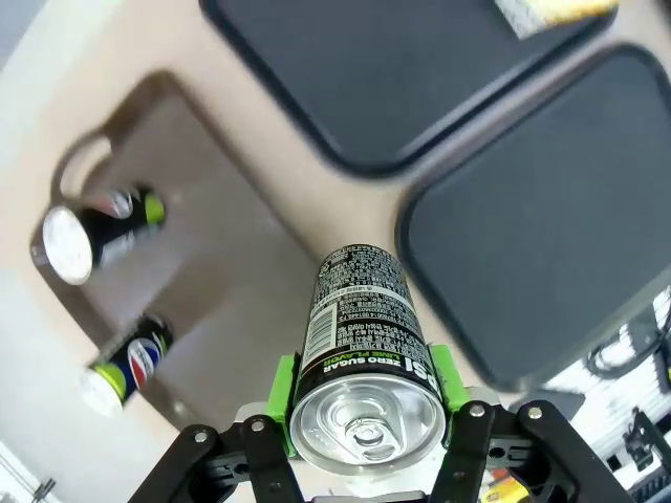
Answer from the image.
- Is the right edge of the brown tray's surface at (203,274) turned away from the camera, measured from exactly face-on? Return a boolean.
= false
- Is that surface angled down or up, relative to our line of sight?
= down
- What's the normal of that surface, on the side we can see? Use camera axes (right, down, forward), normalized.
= x=-0.07, y=0.33, z=-0.94
